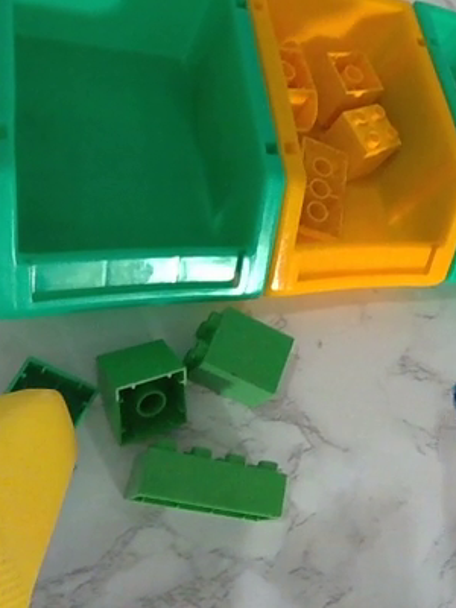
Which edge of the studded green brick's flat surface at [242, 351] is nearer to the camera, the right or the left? left
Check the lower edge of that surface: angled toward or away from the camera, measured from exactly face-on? toward
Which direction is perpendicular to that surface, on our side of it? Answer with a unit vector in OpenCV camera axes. [0.32, -0.32, -0.89]
